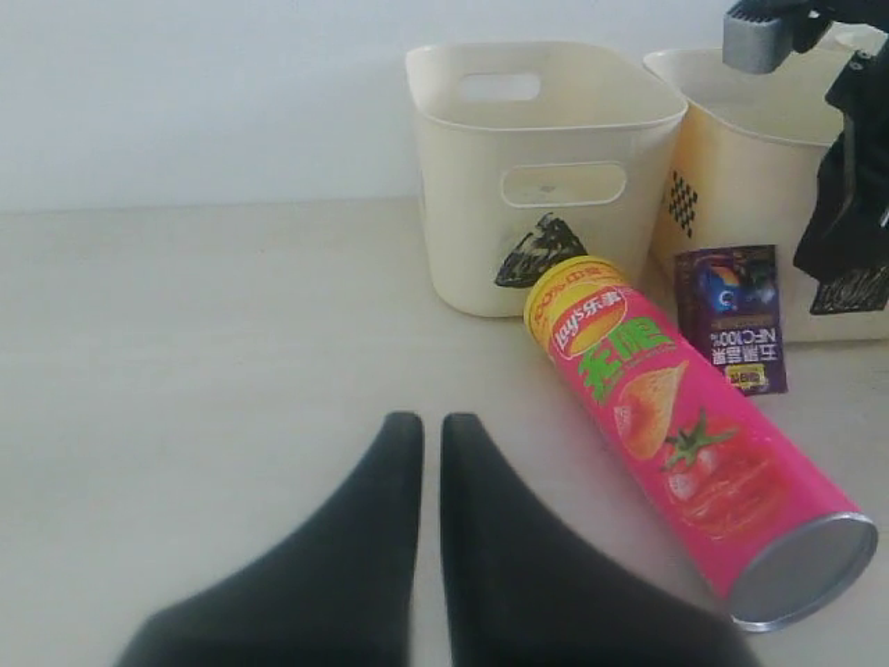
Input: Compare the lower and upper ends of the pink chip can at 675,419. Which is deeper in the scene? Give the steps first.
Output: Ends: upper 549,270; lower 830,600
Axis, lower to upper (right, down, forward): x=-0.30, y=-0.57, z=0.77
Result: The upper end.
